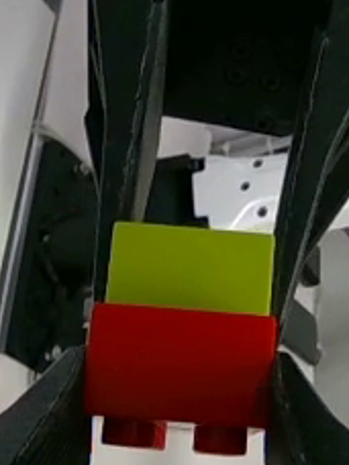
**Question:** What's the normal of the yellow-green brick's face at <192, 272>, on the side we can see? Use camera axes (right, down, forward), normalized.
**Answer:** [-0.02, -0.22, -0.98]

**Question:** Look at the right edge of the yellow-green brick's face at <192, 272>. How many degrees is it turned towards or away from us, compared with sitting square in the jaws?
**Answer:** 2 degrees away

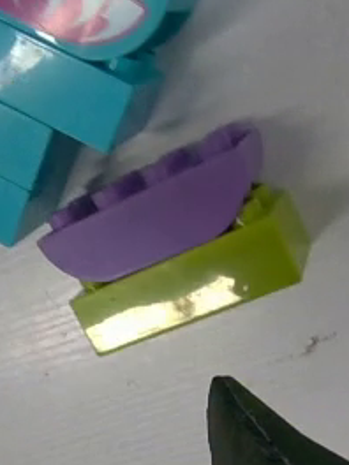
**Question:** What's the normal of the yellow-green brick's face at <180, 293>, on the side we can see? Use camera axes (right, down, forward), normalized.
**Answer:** [-0.23, 0.30, -0.93]

